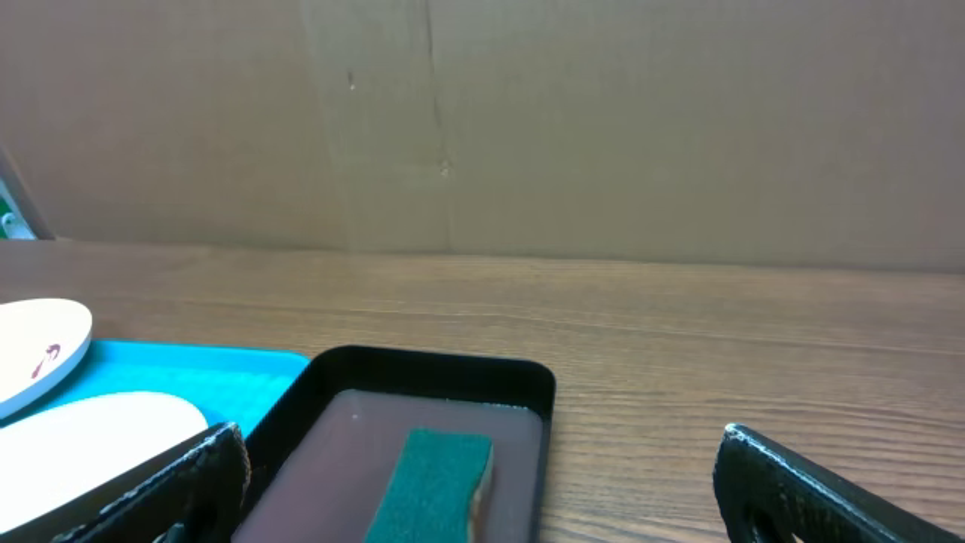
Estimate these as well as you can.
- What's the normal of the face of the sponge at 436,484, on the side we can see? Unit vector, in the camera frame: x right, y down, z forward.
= [-0.03, -0.91, -0.42]
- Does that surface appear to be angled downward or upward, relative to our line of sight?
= up
